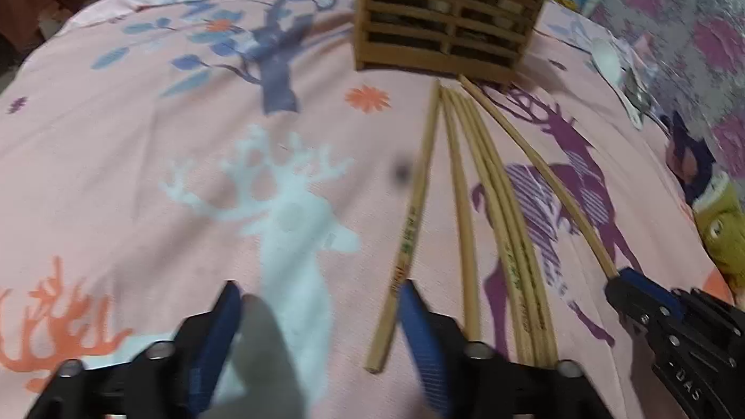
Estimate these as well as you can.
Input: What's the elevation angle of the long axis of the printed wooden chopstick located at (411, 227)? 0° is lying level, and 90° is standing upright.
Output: 0 degrees
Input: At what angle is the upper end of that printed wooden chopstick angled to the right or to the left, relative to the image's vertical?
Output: 13 degrees right
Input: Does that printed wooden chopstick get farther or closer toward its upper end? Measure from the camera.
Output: Farther
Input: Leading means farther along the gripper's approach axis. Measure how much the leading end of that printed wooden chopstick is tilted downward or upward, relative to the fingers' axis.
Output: 40 degrees up
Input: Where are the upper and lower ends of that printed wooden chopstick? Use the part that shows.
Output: (437, 80) and (371, 372)
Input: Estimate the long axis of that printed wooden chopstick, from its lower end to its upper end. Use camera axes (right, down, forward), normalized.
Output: (0.25, -0.78, 0.57)
